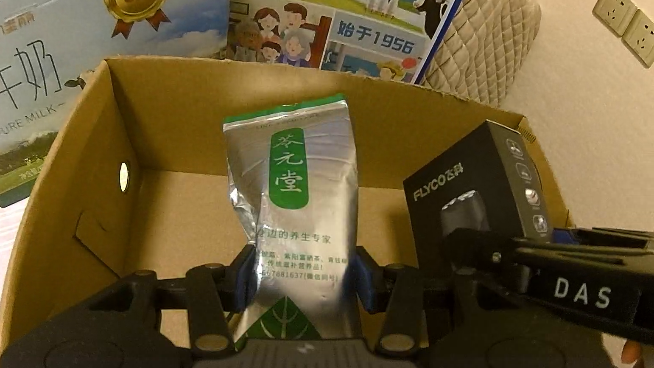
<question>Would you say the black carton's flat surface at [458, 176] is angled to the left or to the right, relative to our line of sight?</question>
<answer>Left</answer>
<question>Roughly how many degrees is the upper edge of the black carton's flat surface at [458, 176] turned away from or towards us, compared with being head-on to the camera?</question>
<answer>Away by 12 deg</answer>
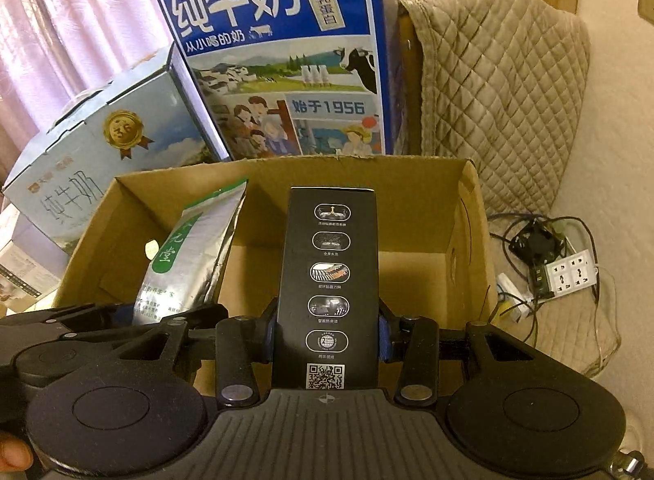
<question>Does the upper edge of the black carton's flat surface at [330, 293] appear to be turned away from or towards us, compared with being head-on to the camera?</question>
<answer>Away</answer>
